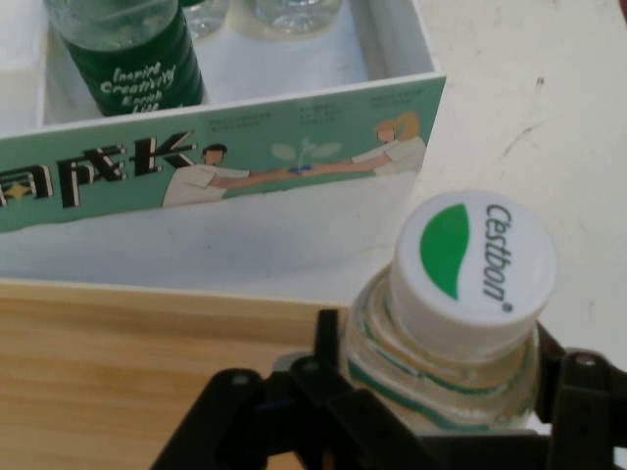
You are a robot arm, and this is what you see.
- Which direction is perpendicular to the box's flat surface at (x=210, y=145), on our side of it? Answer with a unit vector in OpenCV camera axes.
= x=0.16, y=0.87, z=-0.46
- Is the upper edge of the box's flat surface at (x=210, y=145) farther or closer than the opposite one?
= Closer
